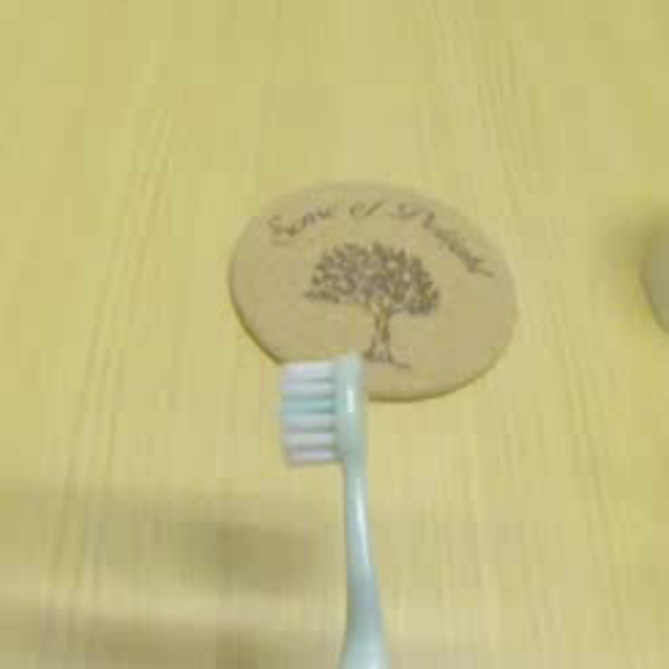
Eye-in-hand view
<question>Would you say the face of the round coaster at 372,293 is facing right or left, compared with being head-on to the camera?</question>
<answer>right</answer>
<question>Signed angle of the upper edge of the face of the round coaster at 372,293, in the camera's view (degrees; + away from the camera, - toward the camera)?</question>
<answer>38</answer>
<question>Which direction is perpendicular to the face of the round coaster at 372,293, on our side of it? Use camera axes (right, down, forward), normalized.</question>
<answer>(0.18, -0.56, -0.81)</answer>
